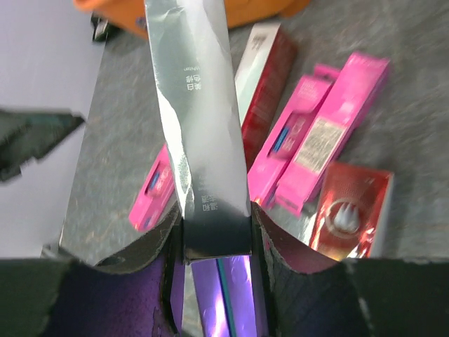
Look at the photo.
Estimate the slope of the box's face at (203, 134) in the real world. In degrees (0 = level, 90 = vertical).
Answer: 43 deg
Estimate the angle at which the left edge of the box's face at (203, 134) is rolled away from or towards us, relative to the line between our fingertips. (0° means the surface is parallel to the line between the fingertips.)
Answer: 4 deg towards us
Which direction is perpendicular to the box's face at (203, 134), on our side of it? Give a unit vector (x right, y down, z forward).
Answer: (0.07, -0.01, -1.00)
